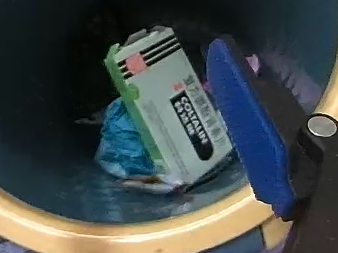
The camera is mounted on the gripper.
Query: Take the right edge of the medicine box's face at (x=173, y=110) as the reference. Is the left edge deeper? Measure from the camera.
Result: nope
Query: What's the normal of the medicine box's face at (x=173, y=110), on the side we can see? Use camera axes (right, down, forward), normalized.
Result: [0.49, -0.07, -0.87]
